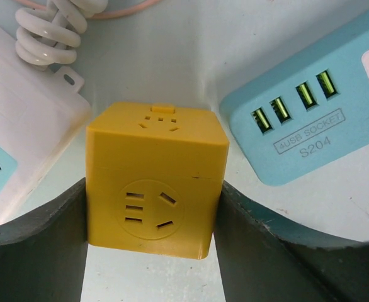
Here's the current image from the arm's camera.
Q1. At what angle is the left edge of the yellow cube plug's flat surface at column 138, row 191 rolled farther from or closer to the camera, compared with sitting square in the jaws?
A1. 4° farther.

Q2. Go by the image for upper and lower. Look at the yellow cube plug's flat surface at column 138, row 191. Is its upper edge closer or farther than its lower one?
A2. Closer.

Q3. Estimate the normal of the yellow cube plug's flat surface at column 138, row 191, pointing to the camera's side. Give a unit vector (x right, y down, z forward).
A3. [0.04, 0.31, -0.95]

